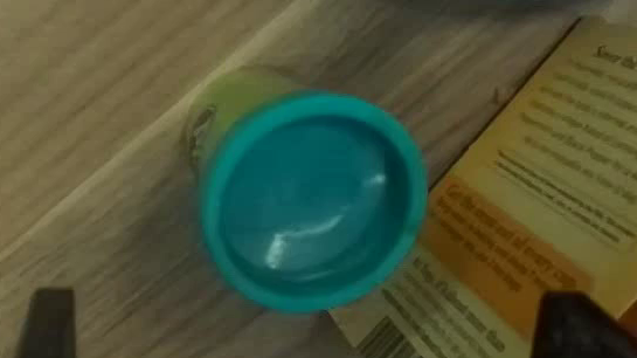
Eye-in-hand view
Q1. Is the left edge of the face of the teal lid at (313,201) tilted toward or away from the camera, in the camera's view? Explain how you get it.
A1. Normal (right, down, forward): [0.33, 0.39, -0.86]
Result: toward

